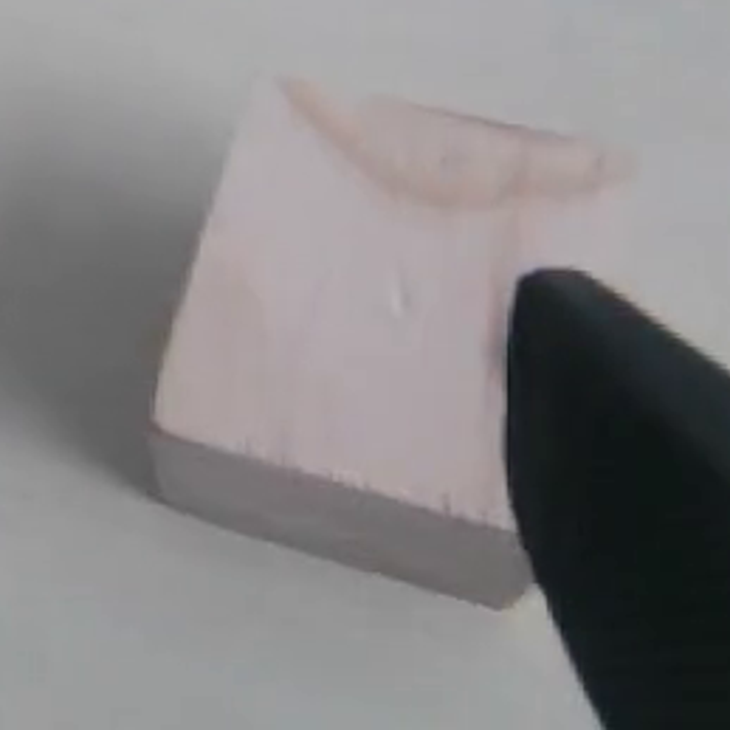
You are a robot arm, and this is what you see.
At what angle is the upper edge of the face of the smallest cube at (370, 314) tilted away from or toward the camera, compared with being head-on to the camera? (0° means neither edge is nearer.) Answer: 20 degrees away.
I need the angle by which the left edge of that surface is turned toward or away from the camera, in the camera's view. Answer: 3 degrees toward.
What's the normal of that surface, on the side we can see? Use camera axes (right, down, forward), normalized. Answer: x=0.05, y=-0.30, z=-0.95
